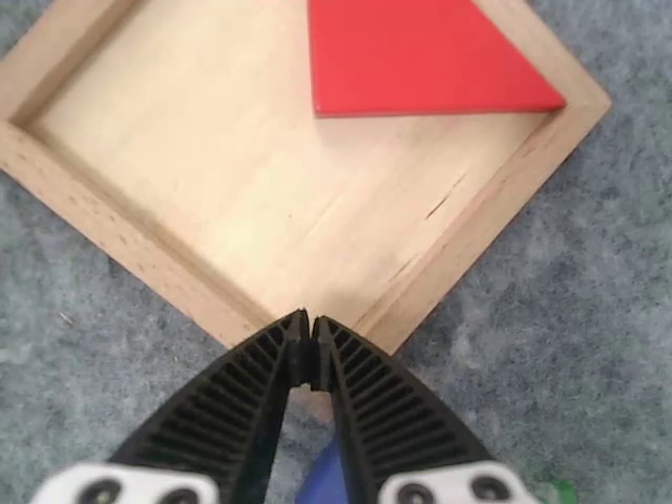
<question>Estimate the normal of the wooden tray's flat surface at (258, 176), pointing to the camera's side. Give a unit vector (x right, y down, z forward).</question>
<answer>[0.10, 0.11, -0.99]</answer>
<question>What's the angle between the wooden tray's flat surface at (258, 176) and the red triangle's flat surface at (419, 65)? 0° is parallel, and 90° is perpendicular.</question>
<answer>1°</answer>
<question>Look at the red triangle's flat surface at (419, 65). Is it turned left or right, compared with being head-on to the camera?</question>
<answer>right</answer>
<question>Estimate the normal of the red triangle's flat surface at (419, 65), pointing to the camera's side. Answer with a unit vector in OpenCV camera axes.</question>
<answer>[0.09, 0.11, -0.99]</answer>
